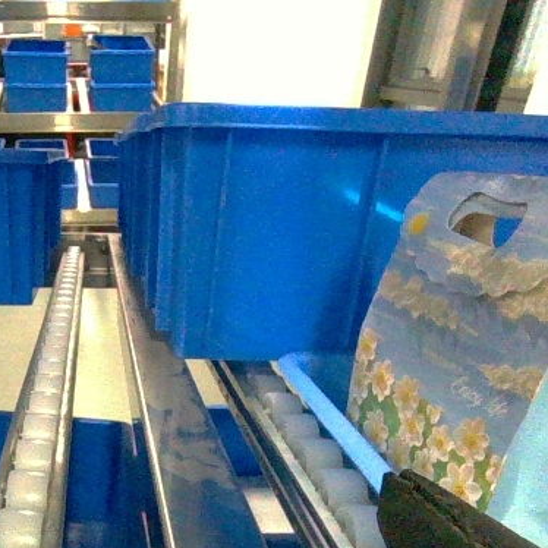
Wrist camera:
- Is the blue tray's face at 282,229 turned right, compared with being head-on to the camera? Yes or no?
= Yes
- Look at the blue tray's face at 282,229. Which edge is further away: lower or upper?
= The lower edge
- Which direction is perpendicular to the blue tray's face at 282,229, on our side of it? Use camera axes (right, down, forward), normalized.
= x=0.28, y=0.25, z=-0.93
